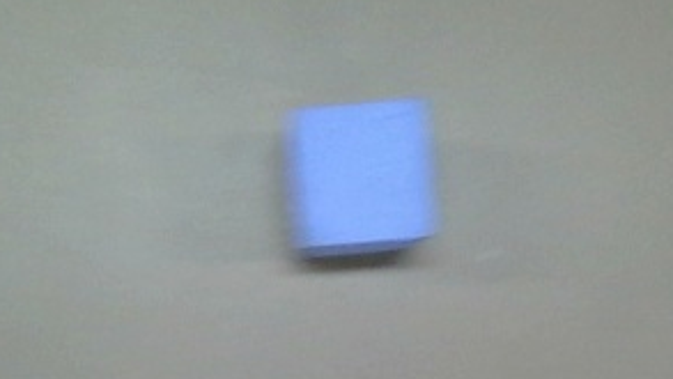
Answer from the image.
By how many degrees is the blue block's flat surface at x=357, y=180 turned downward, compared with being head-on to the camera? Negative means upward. -8
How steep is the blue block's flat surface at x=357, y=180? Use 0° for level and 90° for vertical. 3 deg
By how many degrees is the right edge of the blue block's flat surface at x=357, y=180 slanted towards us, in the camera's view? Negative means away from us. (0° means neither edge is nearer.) -3
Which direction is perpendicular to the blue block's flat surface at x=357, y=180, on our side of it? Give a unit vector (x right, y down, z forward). [0.03, -0.13, -0.99]
